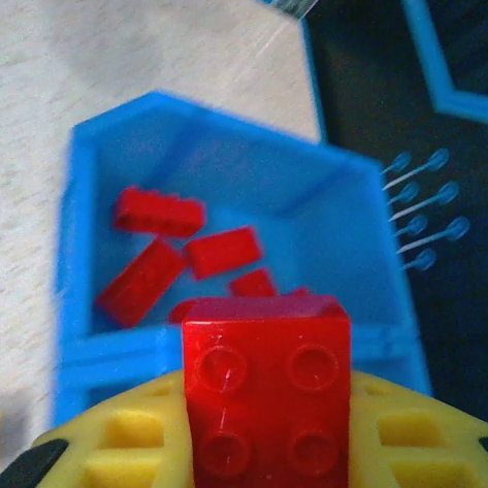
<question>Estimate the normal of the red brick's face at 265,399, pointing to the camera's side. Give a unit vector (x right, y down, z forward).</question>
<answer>(-0.05, 0.07, -1.00)</answer>
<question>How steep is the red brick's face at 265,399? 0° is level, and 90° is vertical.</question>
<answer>43 deg</answer>
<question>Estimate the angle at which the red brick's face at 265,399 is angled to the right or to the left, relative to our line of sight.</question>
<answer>0 deg</answer>
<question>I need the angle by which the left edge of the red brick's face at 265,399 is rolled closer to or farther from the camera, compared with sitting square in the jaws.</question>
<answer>1 deg closer</answer>
